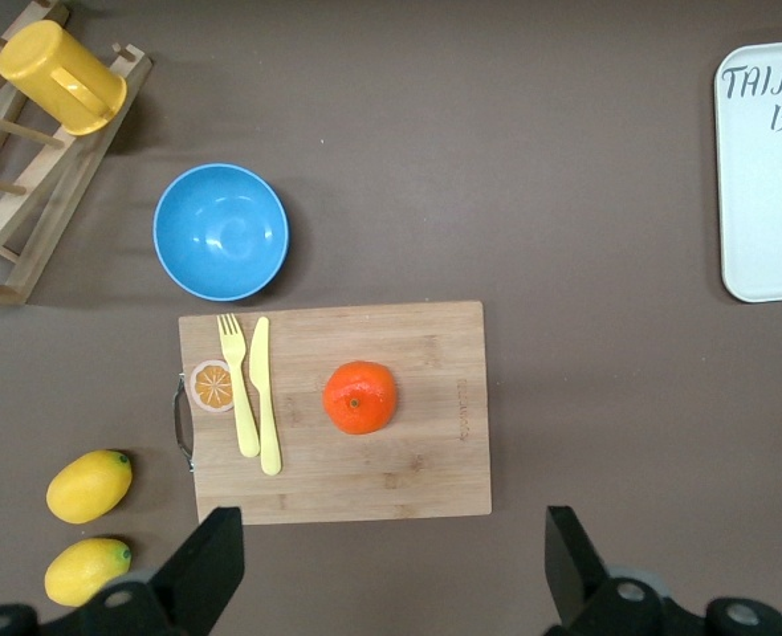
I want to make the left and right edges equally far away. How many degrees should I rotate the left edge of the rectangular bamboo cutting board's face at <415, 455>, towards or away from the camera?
turn it towards the camera by 2 degrees

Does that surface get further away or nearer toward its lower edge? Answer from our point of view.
further away

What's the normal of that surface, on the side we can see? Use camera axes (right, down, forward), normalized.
[-0.09, 0.08, -0.99]

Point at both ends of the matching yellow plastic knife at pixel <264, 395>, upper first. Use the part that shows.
<255, 317> and <273, 474>

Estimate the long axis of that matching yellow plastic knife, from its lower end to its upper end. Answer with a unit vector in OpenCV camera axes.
[-0.09, -0.99, -0.07]

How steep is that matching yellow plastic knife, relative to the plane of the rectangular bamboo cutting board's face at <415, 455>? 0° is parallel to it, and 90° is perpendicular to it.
0 degrees

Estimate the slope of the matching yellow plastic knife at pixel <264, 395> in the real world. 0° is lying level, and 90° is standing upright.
0 degrees

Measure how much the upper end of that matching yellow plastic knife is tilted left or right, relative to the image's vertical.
left by 6 degrees

